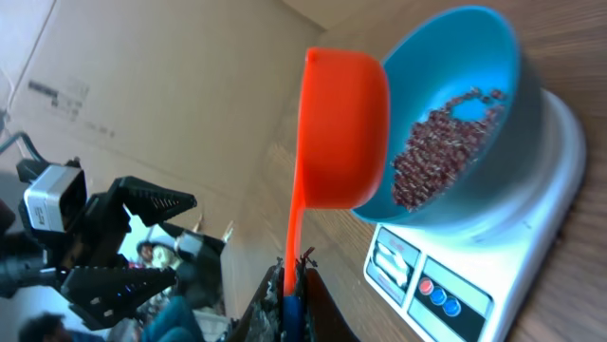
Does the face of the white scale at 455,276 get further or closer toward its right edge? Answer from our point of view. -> closer
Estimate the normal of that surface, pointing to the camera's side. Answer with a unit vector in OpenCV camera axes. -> [-0.90, -0.26, -0.36]
